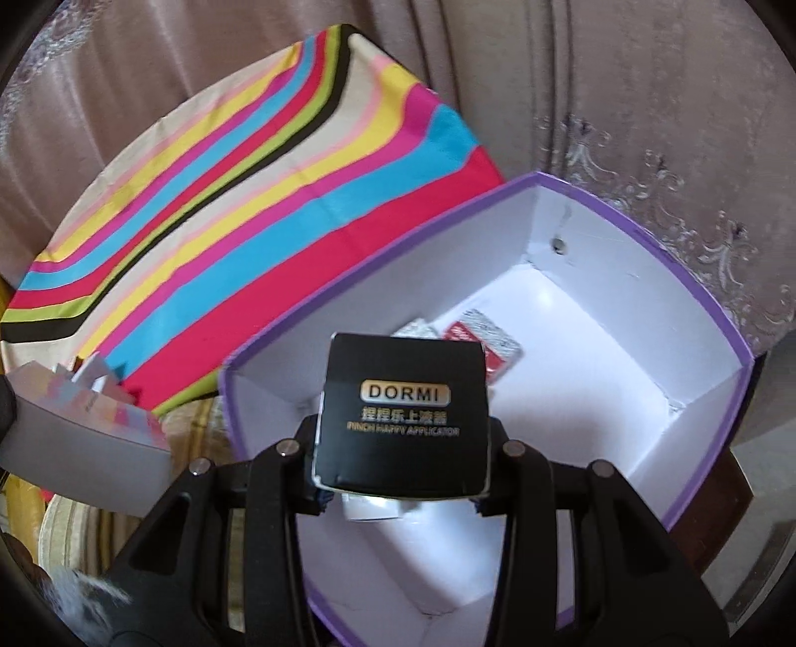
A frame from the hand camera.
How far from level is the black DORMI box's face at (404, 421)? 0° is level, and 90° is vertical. 15 deg
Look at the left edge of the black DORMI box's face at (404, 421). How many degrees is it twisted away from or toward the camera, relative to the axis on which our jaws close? 2 deg toward the camera
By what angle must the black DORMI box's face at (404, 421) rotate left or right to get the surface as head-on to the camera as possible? turn it 3 deg left
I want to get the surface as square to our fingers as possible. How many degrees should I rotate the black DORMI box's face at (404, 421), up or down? turn it 44 deg down
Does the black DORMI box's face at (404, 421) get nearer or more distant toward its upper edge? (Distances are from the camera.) more distant
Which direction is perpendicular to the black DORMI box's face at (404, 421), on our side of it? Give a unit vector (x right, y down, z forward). [0.03, -0.46, -0.89]
